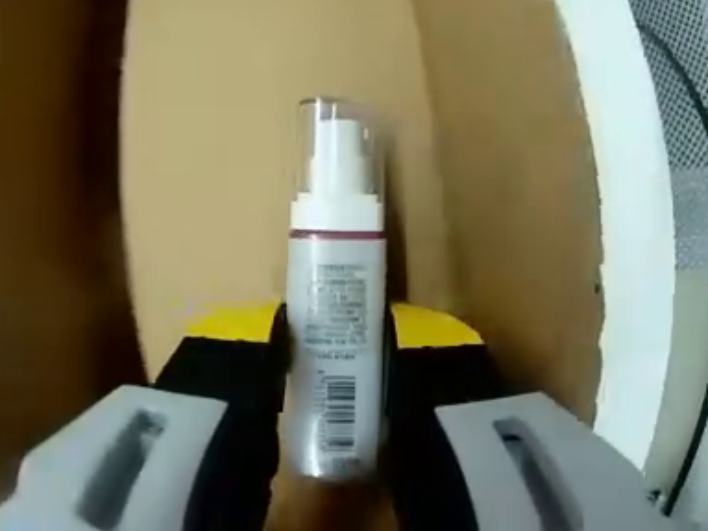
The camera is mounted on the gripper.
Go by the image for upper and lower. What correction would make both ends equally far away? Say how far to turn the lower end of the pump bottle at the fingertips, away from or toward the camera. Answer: turn it 2 deg away from the camera
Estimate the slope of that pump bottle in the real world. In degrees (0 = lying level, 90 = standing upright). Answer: 15 deg
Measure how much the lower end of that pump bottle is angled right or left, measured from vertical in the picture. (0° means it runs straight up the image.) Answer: 1 deg left
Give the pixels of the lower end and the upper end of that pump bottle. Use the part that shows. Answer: (332,482) and (340,99)
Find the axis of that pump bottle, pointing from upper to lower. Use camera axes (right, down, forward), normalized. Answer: [-0.01, 1.00, -0.10]
